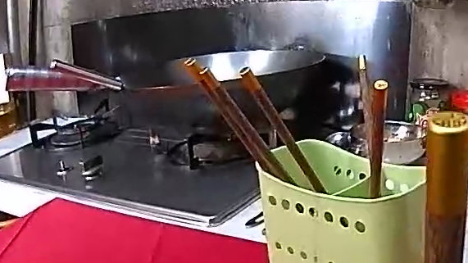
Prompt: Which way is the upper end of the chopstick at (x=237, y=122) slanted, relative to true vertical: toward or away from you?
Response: Toward me

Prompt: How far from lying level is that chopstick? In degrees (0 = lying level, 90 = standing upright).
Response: 56°

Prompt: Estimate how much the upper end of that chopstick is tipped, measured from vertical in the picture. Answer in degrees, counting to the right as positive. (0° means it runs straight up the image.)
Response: -37

